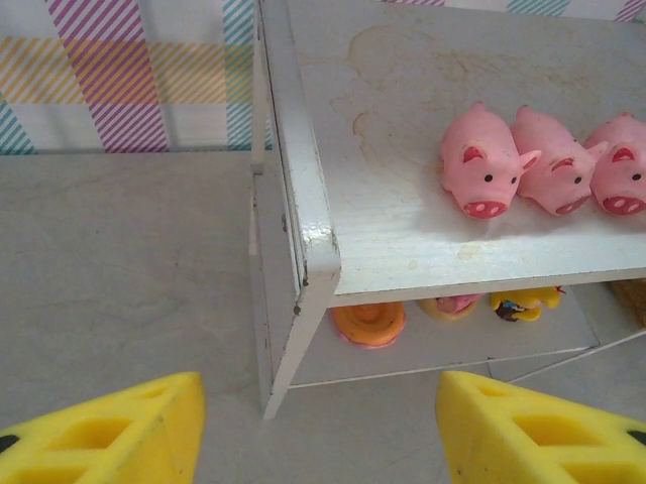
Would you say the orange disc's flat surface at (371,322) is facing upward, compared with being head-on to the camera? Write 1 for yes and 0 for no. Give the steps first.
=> Normal (right, down, forward): x=0.15, y=-0.44, z=-0.88
Result: 1
